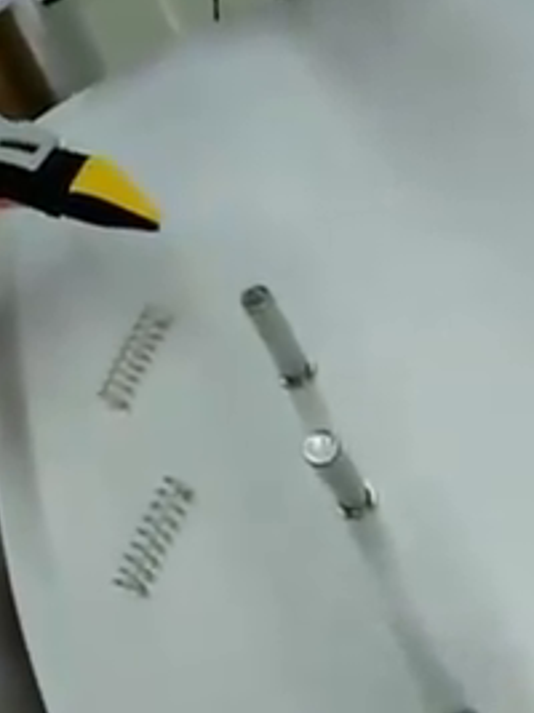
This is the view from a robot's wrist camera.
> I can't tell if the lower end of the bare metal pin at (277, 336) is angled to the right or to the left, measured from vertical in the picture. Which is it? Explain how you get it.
Ends: lower (304, 385); upper (251, 286)
Result: Right
